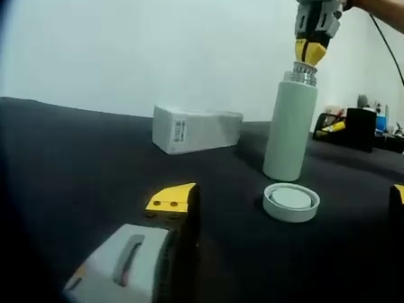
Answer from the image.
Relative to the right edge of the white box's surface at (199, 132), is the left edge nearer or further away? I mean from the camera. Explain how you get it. Normal (right, down, forward): [0.63, 0.32, -0.71]
Result: nearer
